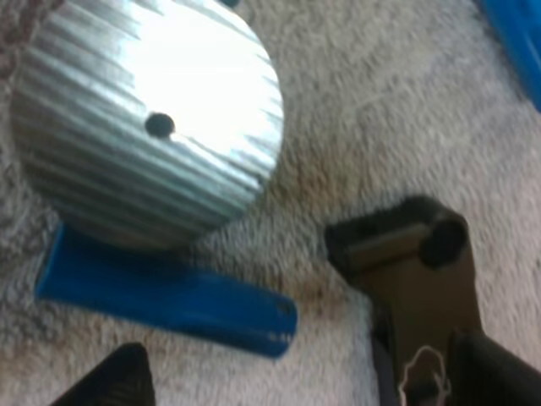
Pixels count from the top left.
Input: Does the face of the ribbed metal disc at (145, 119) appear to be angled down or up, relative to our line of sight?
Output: down
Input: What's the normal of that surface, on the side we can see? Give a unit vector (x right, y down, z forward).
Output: [0.23, 0.36, -0.90]
